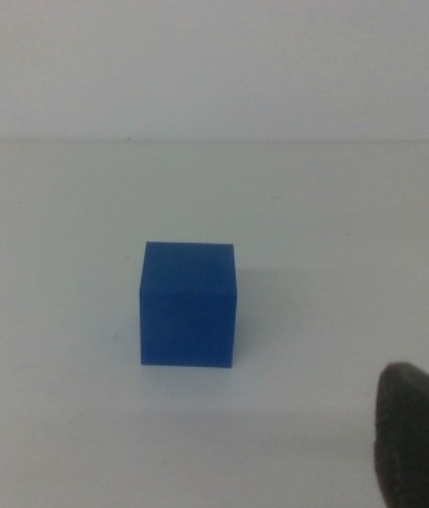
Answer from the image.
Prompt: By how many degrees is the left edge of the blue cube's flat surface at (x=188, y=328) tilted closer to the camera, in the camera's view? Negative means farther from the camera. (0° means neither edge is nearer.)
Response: -3

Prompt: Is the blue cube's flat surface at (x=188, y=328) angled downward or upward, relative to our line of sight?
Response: down

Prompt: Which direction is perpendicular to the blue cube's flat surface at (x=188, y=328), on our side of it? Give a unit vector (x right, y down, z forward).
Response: (-0.01, 0.59, -0.80)

